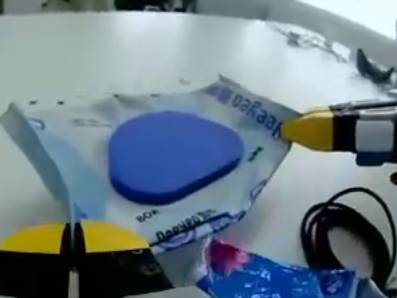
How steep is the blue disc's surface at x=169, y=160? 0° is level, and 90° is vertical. 3°.
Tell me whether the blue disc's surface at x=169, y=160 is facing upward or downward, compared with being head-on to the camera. Up.
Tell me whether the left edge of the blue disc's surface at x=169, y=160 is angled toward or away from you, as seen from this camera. Toward.
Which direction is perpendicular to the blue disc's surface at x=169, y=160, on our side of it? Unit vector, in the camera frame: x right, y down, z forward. (0.31, -0.77, -0.56)
